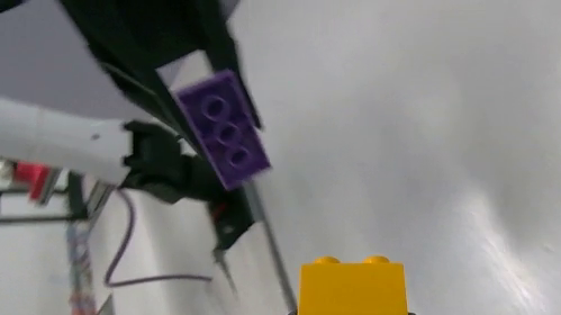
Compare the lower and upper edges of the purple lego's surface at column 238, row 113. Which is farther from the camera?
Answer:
lower
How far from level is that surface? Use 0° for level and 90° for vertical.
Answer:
82°
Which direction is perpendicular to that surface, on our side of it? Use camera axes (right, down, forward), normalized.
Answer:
[0.28, 0.46, -0.84]
